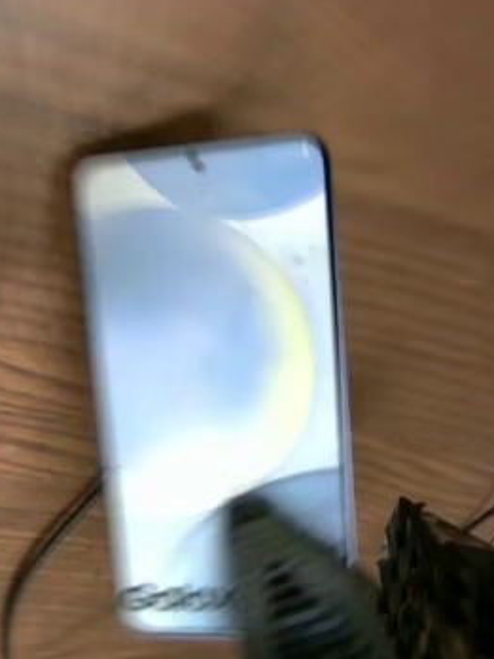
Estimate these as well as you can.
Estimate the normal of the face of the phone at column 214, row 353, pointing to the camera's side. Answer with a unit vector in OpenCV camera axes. [0.06, 0.20, -0.98]
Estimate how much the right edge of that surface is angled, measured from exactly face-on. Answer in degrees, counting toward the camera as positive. -1
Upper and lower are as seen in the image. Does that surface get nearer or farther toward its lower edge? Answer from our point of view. farther
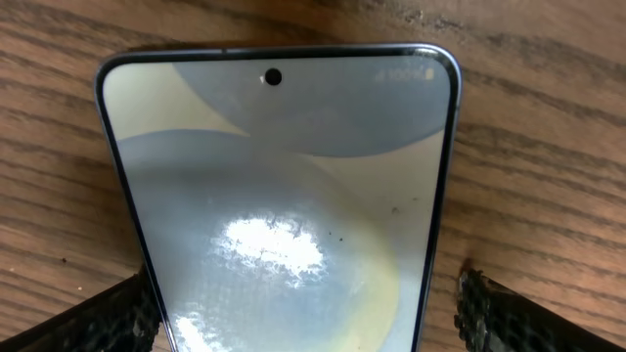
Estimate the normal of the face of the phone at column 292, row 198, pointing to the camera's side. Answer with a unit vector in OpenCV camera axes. [-0.01, 0.39, -0.92]
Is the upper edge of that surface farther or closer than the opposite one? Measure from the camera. closer
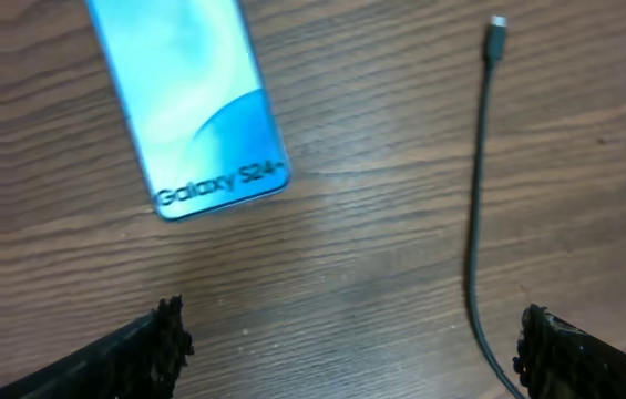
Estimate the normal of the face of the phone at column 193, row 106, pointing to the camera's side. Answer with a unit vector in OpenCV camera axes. [0.03, 0.02, -1.00]
